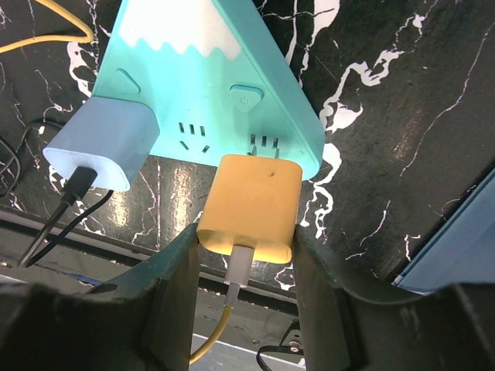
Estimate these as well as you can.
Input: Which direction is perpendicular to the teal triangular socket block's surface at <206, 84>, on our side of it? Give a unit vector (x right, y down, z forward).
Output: [-0.23, 0.74, -0.63]
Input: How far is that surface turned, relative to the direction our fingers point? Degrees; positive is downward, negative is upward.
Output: 0
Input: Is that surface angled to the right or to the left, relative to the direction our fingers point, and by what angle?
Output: 13 degrees left
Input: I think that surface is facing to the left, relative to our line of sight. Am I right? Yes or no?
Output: yes
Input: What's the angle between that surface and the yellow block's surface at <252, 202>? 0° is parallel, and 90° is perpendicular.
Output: 79 degrees
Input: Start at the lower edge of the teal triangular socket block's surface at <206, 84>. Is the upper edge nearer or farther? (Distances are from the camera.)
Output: nearer
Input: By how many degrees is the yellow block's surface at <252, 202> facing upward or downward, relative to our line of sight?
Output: 27 degrees up
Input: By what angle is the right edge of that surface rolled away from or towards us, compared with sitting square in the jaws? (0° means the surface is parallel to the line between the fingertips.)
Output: 3 degrees towards
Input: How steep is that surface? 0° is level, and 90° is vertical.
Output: 68 degrees
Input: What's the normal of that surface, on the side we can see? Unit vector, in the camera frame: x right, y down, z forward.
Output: [-0.07, -0.49, -0.87]
